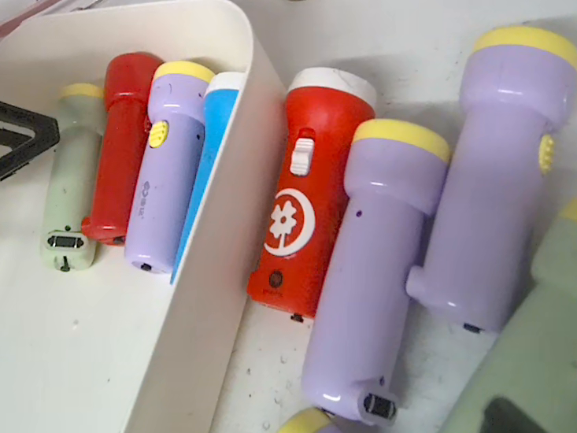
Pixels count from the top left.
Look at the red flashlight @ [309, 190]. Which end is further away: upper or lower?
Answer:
upper
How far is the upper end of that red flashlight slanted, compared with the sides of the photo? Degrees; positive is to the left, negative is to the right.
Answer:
-11
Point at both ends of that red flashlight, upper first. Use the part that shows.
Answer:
[332, 68] and [284, 315]
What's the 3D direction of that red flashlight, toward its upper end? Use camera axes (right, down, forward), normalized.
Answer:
(0.22, -0.96, 0.16)
